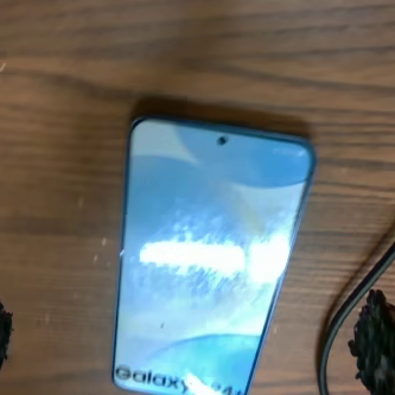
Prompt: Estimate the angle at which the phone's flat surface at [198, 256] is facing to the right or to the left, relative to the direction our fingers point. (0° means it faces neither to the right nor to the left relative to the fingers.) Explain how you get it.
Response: Normal (right, down, forward): x=-0.06, y=0.42, z=-0.91
Fingers: x=-0.02, y=-0.48, z=0.88
Result: 5 degrees left

